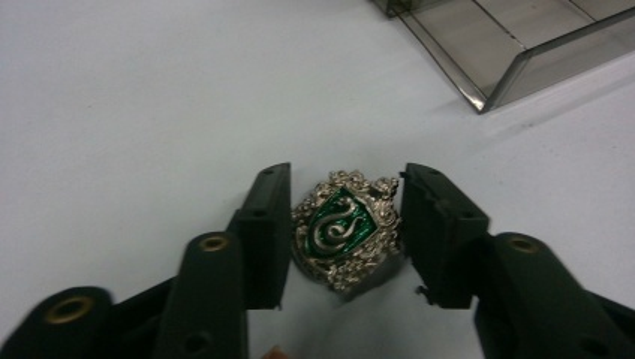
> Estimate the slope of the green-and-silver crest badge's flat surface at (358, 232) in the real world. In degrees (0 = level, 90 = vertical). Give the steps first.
Normal (right, down, forward): (-0.21, -0.26, -0.94)
Up: (-0.07, -0.47, -0.88)
Result: 15 degrees
